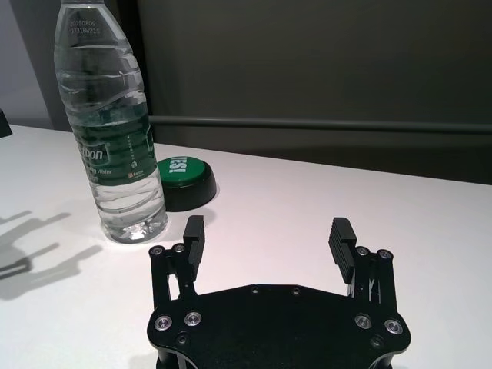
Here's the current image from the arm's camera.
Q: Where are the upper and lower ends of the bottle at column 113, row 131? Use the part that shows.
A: column 80, row 0 and column 141, row 241
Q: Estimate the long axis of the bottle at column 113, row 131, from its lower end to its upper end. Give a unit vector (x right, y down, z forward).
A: x=-0.03, y=-0.88, z=-0.48
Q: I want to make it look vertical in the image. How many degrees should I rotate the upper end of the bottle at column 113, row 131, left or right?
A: turn it right by 14°
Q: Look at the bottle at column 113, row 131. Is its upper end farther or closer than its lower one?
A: closer
